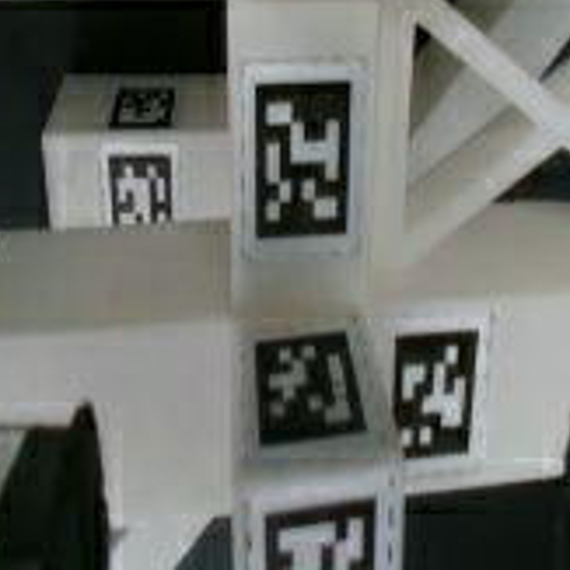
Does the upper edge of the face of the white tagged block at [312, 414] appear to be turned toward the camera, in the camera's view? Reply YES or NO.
NO
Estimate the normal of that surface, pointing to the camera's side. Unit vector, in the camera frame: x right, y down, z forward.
x=-0.03, y=-0.87, z=-0.49
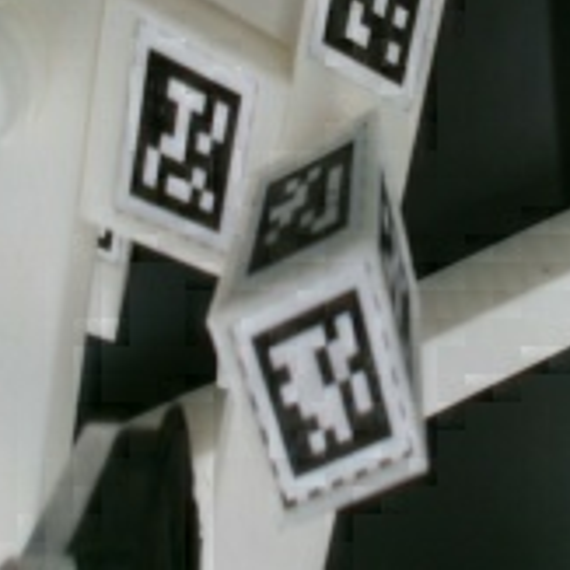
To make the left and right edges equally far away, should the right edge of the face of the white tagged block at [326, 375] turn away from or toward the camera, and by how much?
Turn it away from the camera by 7 degrees.
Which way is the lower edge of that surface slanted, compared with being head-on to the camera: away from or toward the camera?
Away.
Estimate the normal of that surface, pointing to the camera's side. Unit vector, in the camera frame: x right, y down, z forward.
x=-0.17, y=0.55, z=-0.82
